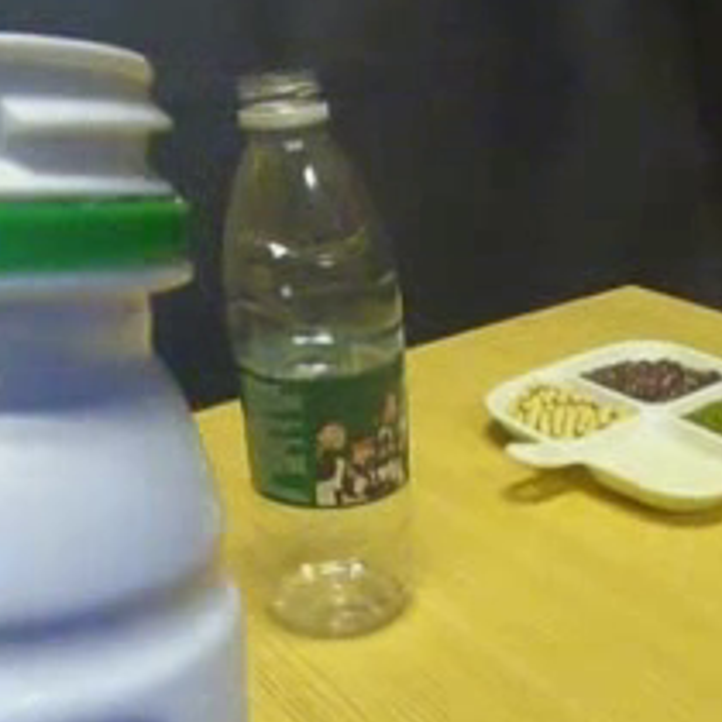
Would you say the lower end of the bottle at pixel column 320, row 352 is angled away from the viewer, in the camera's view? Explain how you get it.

Ends: lower column 338, row 634; upper column 280, row 71
Axis, upper to lower (right, down, forward): x=0.06, y=0.98, z=0.19
Result: yes

